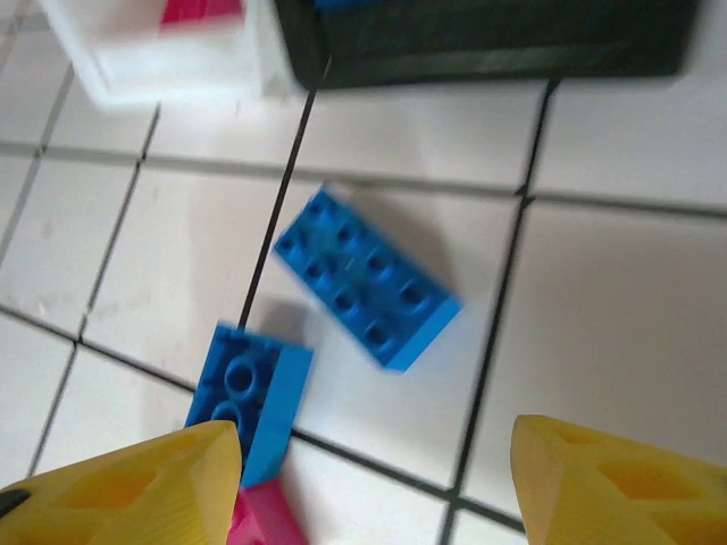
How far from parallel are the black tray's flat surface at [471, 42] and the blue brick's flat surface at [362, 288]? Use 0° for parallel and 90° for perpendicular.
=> 46°
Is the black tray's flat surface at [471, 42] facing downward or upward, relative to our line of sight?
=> downward
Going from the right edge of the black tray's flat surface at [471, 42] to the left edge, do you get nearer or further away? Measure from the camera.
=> further away
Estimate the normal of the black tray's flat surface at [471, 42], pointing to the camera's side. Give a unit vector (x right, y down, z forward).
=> x=-0.44, y=0.54, z=-0.71
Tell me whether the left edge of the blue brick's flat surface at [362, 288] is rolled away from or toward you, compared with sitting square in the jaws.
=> away from me
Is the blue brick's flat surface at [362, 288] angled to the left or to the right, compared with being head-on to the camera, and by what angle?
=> 26° to the left
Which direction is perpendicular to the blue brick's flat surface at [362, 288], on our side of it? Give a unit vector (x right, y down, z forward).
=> x=-0.43, y=-0.22, z=-0.87
